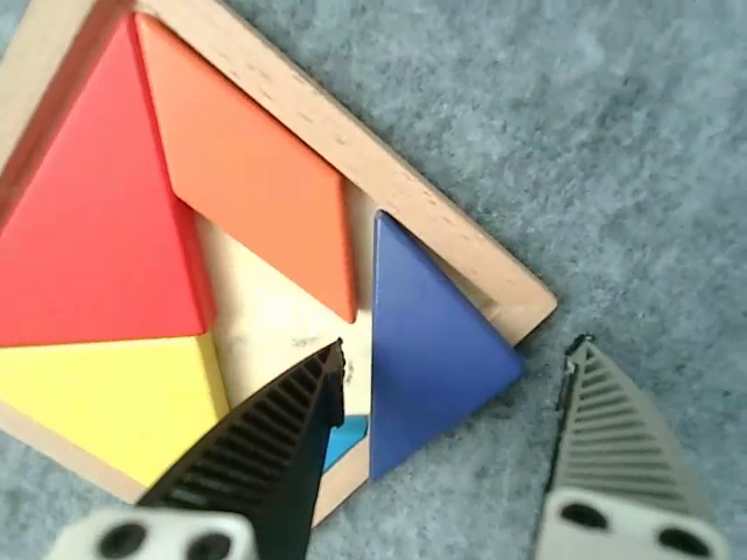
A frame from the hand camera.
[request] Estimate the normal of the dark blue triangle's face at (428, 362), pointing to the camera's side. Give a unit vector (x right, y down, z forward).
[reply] x=-0.13, y=0.35, z=-0.93
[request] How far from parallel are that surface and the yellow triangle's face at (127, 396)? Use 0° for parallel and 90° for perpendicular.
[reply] 6 degrees
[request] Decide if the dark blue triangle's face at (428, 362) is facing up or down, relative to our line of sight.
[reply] Down
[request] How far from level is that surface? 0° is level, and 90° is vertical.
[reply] 6 degrees
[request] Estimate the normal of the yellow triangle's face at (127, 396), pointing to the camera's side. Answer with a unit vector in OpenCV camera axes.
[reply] x=-0.04, y=0.41, z=-0.91
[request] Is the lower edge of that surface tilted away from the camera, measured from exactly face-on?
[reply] Yes
